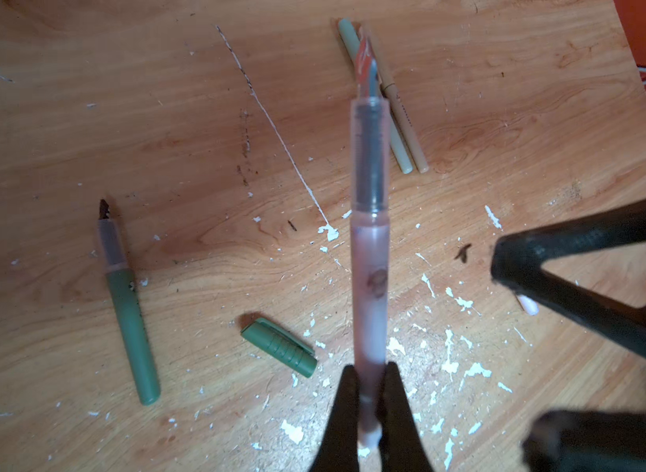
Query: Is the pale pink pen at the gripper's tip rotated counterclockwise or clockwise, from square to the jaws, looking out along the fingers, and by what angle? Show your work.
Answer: Ends: upper (368, 37); lower (370, 447)
Axis, lower to upper (right, down, forward): (-0.05, -0.96, -0.27)
Fingers: (0.13, -0.47, 0.87)
Result: 0 degrees
